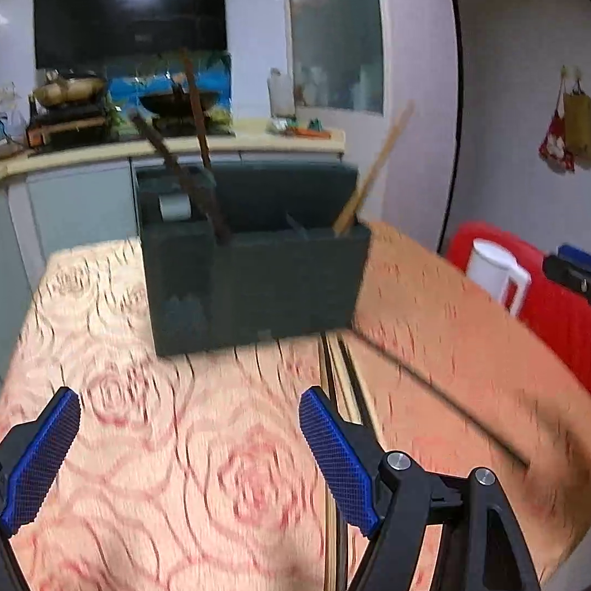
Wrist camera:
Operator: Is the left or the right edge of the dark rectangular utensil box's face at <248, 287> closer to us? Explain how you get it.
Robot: Normal (right, down, forward): x=0.40, y=0.54, z=-0.74
Result: The left edge
